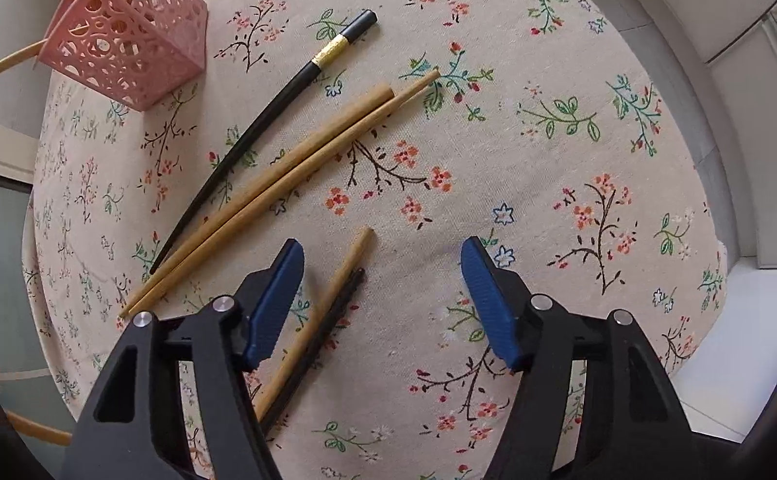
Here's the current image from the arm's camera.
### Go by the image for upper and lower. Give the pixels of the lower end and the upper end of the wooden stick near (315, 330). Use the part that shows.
(256, 427) and (373, 230)

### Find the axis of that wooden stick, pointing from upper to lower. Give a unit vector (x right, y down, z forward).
[-0.49, 0.87, 0.08]

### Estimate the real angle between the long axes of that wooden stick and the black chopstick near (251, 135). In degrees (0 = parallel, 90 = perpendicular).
15°

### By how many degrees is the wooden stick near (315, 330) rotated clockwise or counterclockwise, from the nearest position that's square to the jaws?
clockwise by 31°

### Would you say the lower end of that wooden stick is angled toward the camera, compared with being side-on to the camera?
no

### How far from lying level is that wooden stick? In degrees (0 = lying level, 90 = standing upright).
0°

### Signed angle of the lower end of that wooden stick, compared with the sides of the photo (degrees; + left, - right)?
31

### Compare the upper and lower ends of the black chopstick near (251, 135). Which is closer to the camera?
upper

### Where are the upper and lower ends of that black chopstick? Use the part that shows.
(375, 13) and (150, 274)

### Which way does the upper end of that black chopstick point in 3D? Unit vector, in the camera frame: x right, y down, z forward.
[0.69, -0.71, -0.12]

